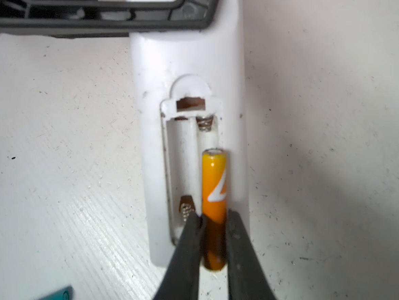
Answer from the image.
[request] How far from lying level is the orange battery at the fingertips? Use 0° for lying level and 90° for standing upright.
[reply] 20°
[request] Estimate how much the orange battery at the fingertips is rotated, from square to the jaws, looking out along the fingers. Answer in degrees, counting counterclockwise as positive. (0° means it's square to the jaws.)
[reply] 1
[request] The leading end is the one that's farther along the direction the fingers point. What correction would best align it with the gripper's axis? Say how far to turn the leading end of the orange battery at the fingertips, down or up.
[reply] turn it down by 61°
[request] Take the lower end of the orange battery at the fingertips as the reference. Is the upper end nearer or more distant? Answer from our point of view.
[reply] nearer
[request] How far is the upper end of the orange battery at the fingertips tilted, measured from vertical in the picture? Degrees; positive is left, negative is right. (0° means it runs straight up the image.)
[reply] 1
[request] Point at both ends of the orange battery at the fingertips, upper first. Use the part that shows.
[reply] (213, 148) and (215, 270)
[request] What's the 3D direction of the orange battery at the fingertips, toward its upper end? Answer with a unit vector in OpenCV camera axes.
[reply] [-0.02, -0.98, -0.20]
